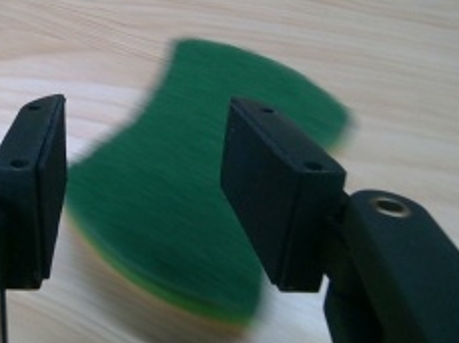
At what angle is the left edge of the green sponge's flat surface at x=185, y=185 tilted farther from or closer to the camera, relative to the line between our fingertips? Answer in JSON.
{"direction": "farther", "degrees": 2}
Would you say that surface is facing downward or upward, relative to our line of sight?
up
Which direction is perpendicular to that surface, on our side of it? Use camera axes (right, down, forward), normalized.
(0.19, -0.50, -0.85)
